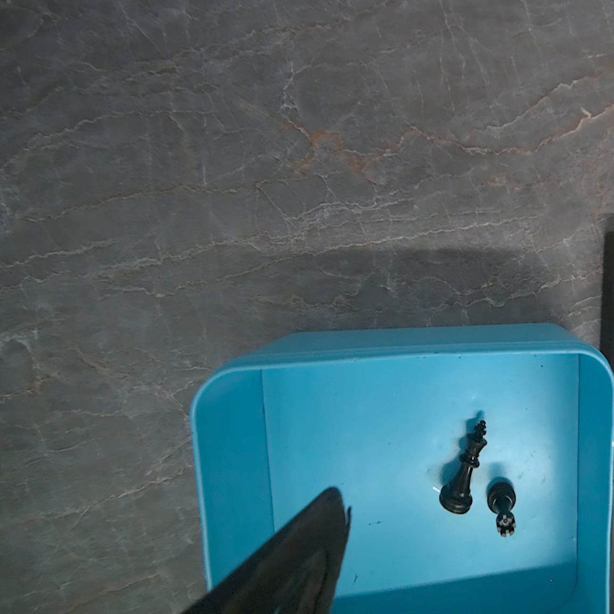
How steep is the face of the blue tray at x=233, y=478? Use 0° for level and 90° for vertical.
86 degrees
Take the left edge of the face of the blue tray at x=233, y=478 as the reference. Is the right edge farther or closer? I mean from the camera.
farther
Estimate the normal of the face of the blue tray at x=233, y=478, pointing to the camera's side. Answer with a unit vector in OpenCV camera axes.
x=0.95, y=-0.02, z=-0.30
